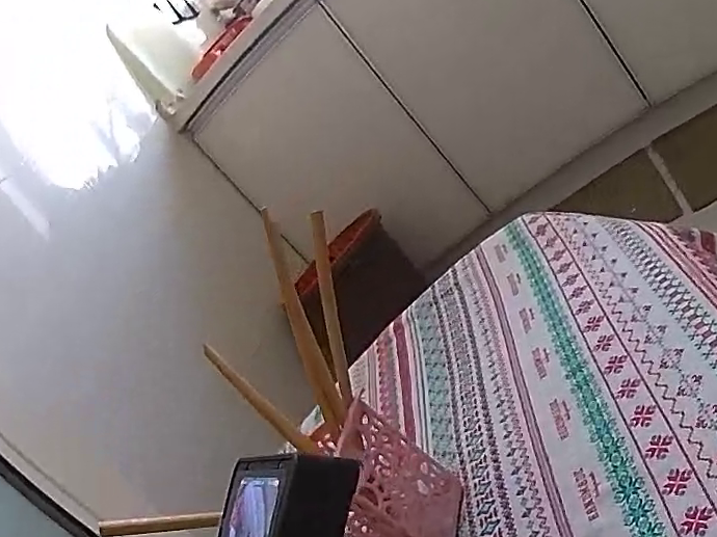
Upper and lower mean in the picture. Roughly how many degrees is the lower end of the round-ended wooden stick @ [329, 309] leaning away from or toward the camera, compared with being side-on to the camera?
4° away from the camera.
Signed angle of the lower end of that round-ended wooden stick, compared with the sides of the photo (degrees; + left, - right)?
-9
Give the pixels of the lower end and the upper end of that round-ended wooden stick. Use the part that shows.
[349, 406] and [317, 211]
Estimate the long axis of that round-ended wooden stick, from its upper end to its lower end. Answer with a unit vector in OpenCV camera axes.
x=0.18, y=0.98, z=0.02
